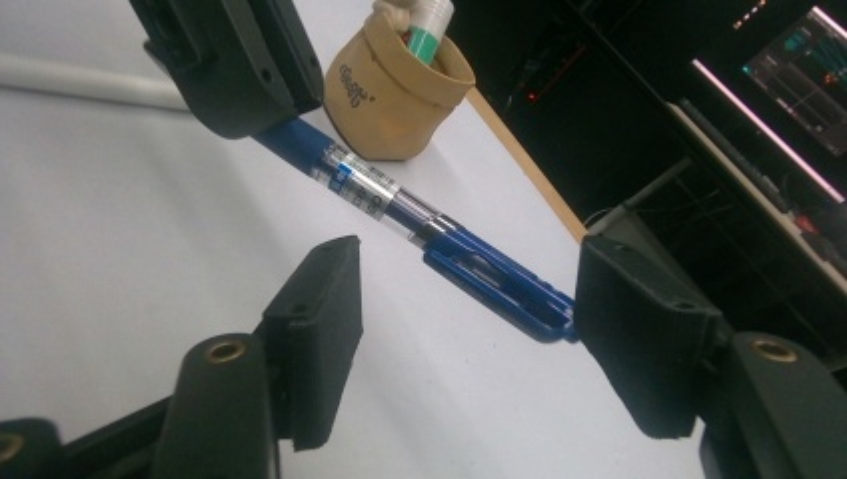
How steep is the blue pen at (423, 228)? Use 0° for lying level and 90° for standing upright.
7°
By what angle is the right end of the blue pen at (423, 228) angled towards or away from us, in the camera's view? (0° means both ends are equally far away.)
1° towards
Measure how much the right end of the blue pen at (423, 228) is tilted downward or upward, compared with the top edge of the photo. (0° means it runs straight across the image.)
36° down
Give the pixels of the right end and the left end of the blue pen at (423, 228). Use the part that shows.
(576, 339) and (268, 116)
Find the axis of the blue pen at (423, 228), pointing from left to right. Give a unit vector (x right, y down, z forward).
x=0.81, y=0.59, z=0.00
